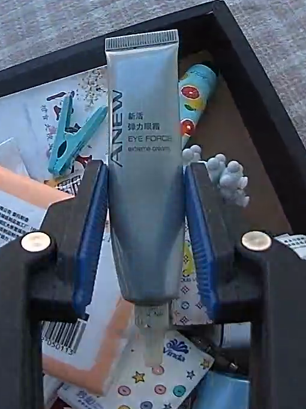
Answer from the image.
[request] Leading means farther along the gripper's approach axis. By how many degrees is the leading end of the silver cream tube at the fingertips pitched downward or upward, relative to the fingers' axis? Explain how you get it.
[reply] Ends: upper (142, 30); lower (151, 369)
Axis, lower to upper (right, down, forward): [-0.03, -0.99, -0.13]
Fingers: [-0.02, -0.57, 0.82]
Result: 62 deg up.
